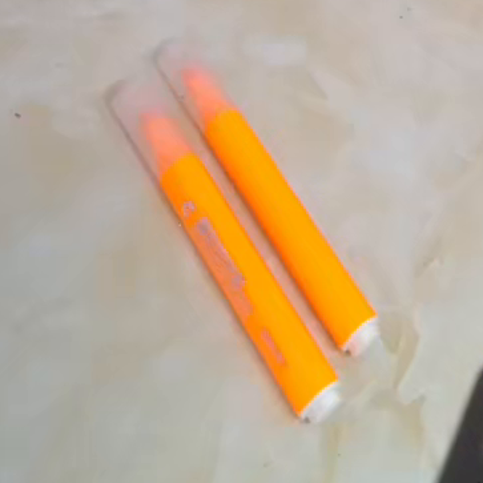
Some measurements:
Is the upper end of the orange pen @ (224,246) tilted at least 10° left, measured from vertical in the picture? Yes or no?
yes
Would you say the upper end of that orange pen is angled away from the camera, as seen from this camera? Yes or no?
yes
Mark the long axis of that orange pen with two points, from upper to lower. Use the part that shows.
(126,80) and (325,416)
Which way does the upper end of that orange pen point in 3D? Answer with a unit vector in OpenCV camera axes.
[-0.52, -0.79, 0.33]
